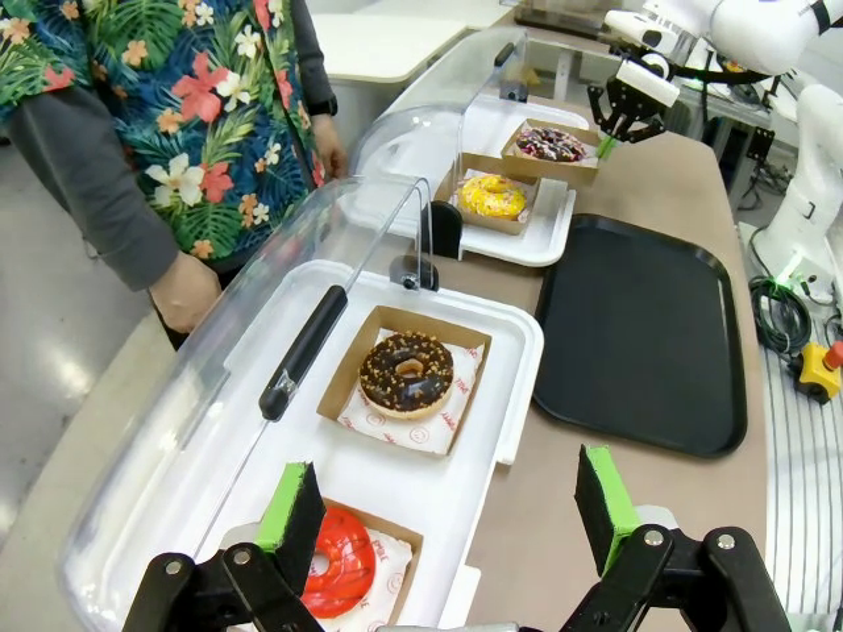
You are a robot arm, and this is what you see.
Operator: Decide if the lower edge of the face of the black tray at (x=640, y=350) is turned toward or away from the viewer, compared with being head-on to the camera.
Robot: Toward the viewer.
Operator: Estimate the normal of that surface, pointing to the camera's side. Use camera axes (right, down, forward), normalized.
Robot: [0.00, -0.65, -0.76]
